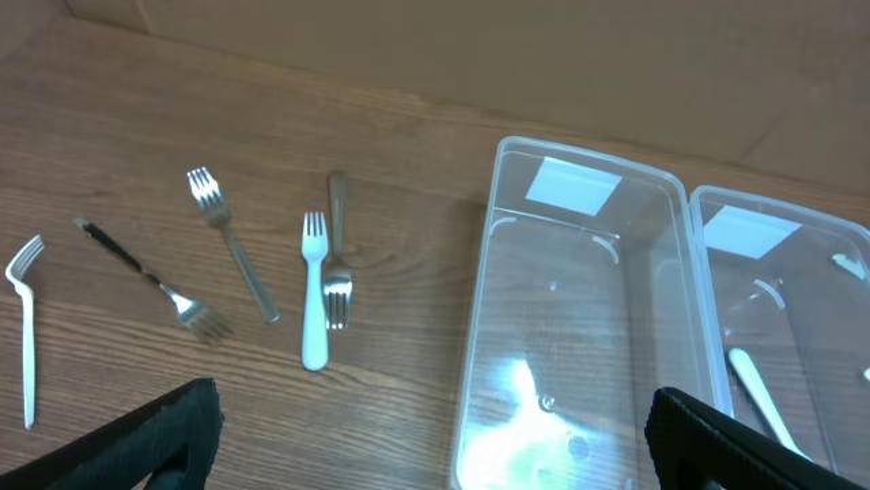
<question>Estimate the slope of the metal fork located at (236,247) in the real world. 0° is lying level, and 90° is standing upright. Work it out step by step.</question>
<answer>Ends: upper (194,169); lower (275,321)
Axis, lower to upper (right, down, forward): [-0.56, -0.75, 0.35]
Up: [0.14, -0.54, -0.83]
Result: 2°</answer>
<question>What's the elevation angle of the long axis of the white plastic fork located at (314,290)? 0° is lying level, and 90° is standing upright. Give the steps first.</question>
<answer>Ends: upper (314,212); lower (315,370)
Axis, lower to upper (right, down, forward): [-0.15, -0.84, 0.53]
Up: [0.14, -0.54, -0.83]
Result: 1°</answer>
